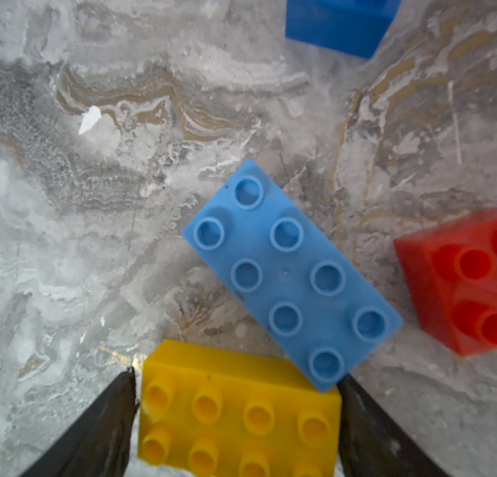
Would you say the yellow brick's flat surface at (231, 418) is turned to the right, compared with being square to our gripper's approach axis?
No
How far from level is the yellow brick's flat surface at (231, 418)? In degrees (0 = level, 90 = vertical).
3 degrees
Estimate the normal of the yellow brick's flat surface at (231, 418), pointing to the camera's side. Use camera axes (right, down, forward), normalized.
[-0.09, -0.01, -1.00]
